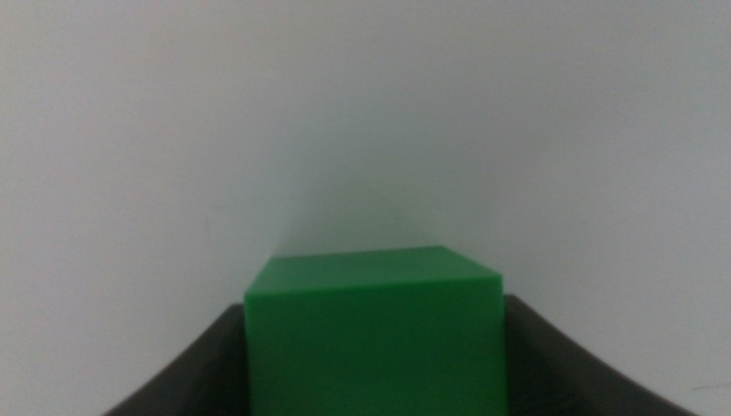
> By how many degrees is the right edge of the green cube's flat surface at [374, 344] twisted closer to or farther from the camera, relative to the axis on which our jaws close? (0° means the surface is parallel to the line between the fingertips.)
5 degrees farther
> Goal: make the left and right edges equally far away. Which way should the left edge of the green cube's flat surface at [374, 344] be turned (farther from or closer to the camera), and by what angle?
turn it 6 degrees farther from the camera
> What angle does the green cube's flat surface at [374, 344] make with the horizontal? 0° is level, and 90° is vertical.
3 degrees
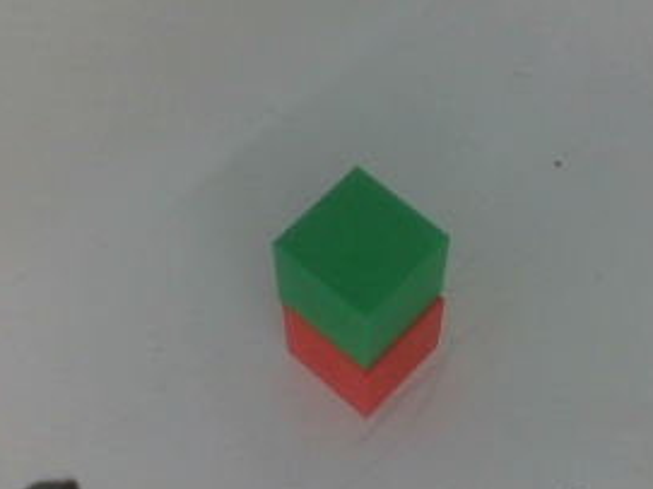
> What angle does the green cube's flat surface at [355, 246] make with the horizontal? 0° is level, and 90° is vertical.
6 degrees
